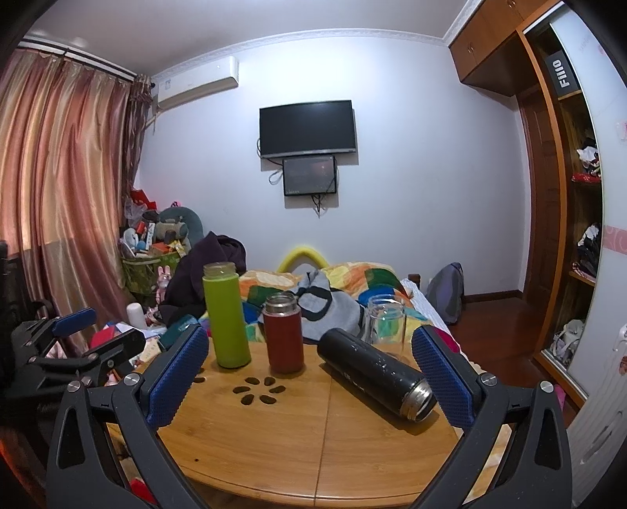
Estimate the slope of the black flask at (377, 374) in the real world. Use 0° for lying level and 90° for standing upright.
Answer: 1°.
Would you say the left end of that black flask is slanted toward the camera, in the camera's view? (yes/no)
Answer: No.
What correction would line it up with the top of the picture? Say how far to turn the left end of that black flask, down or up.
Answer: Turn it down by 35°.
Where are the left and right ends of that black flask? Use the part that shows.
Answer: (322, 335) and (432, 410)
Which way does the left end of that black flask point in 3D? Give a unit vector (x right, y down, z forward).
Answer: (-0.49, -0.13, 0.86)
